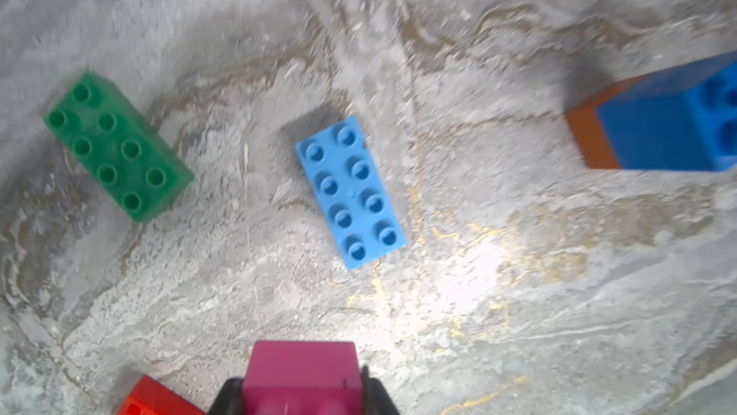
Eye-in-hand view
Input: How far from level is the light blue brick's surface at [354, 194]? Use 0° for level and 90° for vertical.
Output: 1°
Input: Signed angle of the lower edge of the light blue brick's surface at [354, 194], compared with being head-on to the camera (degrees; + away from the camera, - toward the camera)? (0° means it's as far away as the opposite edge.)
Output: 5
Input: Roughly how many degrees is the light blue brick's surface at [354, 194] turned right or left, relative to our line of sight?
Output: 7° right
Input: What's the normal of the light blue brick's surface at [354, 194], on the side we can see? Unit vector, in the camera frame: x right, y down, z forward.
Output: [0.17, 0.13, -0.98]
